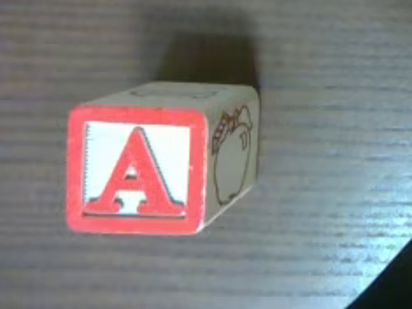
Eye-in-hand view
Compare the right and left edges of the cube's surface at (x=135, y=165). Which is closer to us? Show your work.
Normal (right, down, forward): (-0.43, 0.27, -0.86)
Result: the right edge
